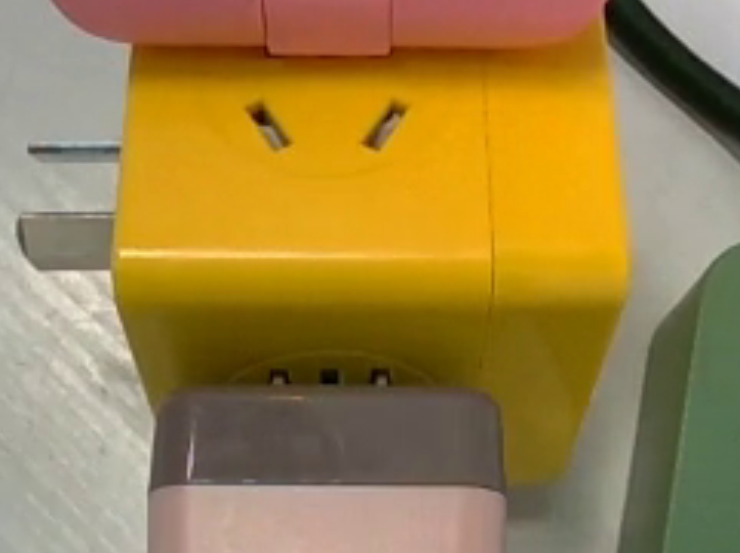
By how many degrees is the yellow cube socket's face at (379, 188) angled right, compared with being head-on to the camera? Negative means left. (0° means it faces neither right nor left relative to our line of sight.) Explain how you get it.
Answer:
Normal (right, down, forward): x=0.01, y=-0.49, z=-0.87
Result: 1
